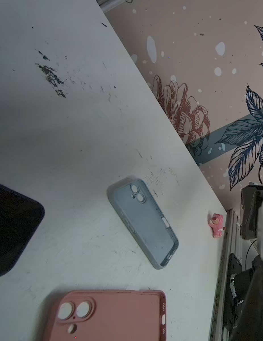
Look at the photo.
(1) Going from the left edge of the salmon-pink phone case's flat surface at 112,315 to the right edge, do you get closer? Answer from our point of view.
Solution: No.
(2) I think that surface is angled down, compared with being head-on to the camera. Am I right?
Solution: No.
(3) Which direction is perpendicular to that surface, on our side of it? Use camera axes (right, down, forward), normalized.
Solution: [0.70, -0.42, -0.58]
